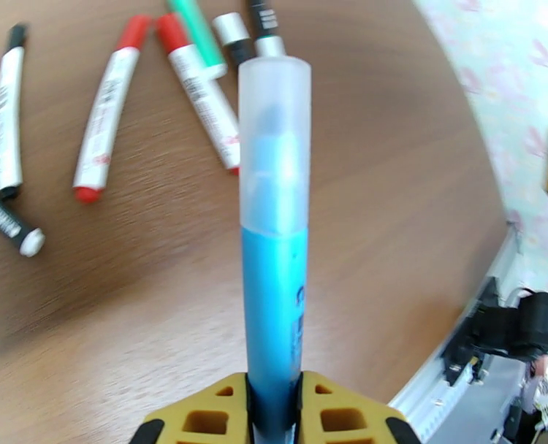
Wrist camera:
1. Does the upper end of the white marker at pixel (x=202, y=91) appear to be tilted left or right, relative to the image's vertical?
Left.
